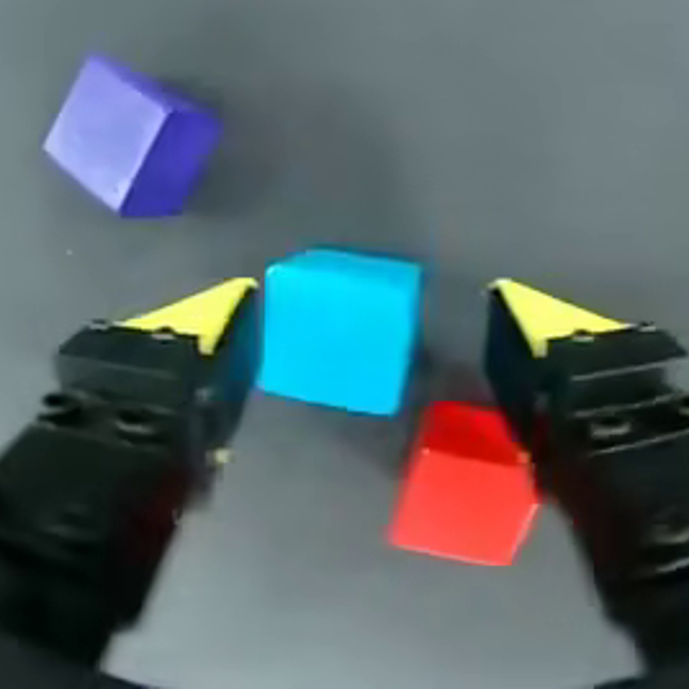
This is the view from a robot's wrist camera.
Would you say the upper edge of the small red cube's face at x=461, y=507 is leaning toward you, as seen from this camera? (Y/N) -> Y
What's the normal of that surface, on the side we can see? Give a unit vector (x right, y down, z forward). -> x=-0.20, y=0.27, z=-0.94
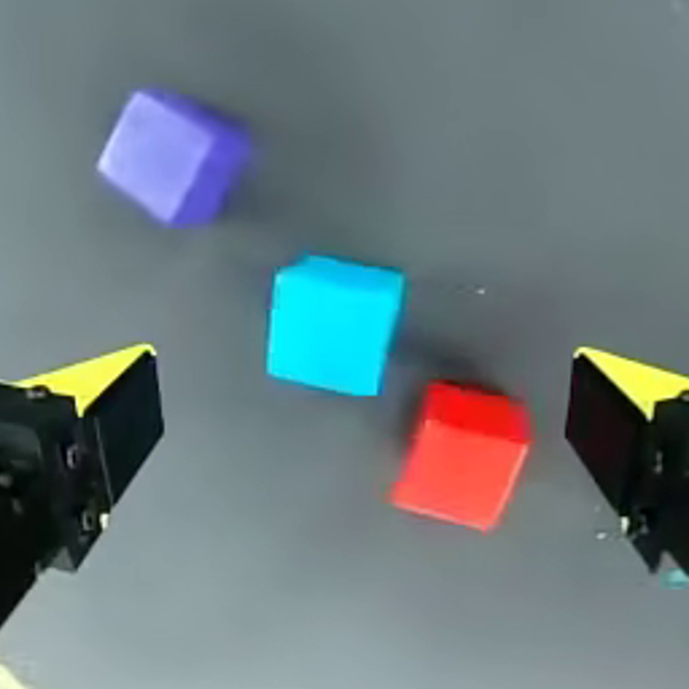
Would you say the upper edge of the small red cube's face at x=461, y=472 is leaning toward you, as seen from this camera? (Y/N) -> Y
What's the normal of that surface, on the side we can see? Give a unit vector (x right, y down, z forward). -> x=-0.19, y=0.29, z=-0.94
